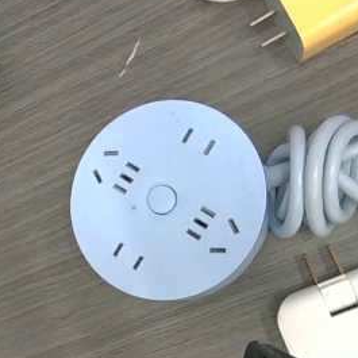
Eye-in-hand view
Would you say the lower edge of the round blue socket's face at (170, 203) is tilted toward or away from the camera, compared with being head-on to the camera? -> toward
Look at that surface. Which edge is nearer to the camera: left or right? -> right
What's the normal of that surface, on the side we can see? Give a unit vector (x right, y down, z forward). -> [-0.22, -0.20, -0.96]
